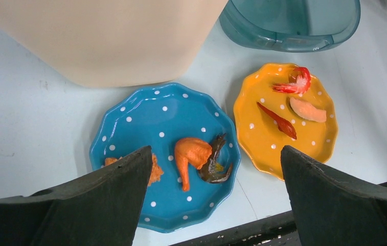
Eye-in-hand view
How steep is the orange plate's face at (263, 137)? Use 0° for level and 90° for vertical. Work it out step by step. Normal (right, down, forward): x=0.17, y=-0.14, z=-0.98
Up: x=0.18, y=-0.15, z=-0.97
Result: 1°
